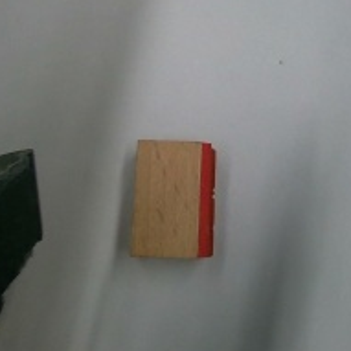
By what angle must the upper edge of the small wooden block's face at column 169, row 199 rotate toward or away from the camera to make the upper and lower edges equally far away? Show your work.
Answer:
Normal (right, down, forward): [-0.06, -0.12, -0.99]
Result: Turn it 4 degrees toward the camera.
